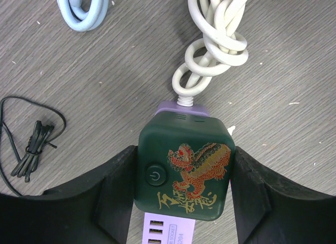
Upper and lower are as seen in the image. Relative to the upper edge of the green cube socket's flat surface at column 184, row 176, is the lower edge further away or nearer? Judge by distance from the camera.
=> further away
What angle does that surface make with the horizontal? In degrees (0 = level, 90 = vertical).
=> 6°
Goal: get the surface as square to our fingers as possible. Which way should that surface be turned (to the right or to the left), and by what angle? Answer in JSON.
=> {"turn": "right", "degrees": 4}
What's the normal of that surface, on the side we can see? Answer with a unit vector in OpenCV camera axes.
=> x=-0.13, y=0.18, z=-0.98
